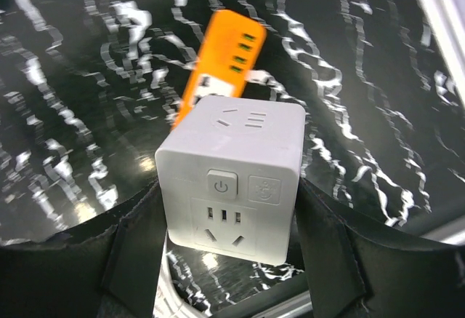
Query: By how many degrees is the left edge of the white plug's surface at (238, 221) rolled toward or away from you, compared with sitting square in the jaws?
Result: 13 deg away from me
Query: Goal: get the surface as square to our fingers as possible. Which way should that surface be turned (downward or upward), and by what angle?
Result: turn it 20 deg downward
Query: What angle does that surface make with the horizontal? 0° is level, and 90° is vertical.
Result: 21 deg
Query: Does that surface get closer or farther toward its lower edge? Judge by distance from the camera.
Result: farther
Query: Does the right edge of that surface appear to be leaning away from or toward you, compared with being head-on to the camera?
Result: toward me
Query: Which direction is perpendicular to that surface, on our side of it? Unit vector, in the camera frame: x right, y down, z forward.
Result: [-0.23, 0.52, -0.82]
